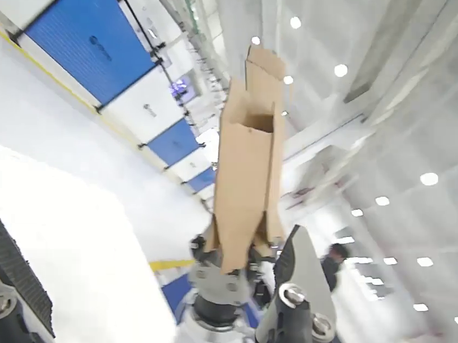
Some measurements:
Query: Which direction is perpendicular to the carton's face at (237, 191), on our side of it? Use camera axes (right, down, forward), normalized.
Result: x=0.63, y=0.05, z=-0.77
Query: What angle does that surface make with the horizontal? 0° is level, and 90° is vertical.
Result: 61 degrees
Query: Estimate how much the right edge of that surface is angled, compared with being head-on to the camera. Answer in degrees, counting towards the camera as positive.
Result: -42
